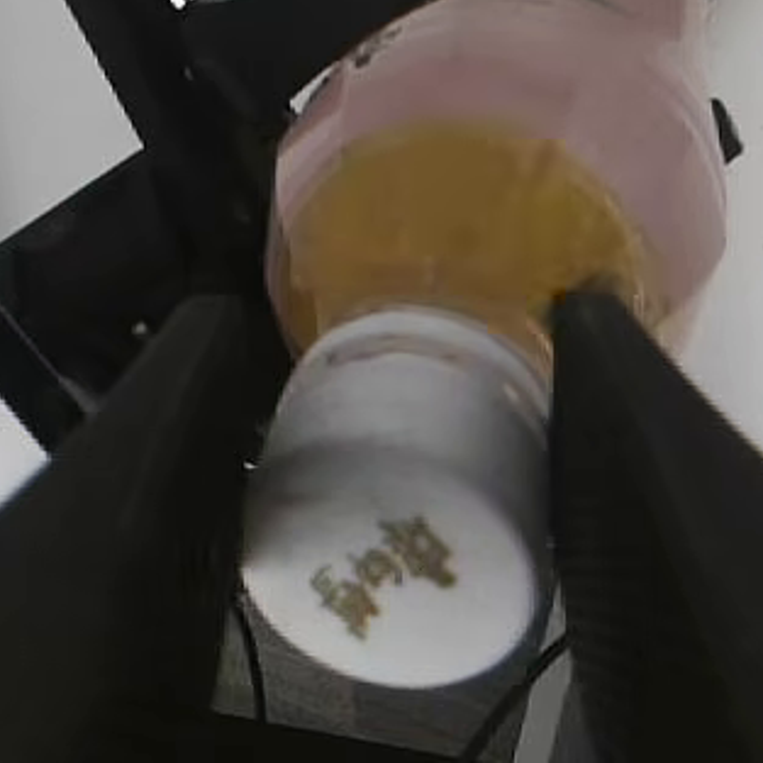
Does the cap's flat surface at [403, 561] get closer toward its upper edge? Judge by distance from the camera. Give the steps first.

Normal (right, down, forward): (-0.21, 0.48, -0.85)
Result: Yes

